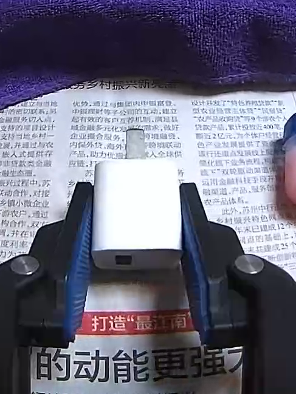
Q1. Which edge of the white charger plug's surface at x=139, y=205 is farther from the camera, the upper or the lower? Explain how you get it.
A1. Normal (right, down, forward): [0.04, -0.40, -0.91]
Result: the upper edge

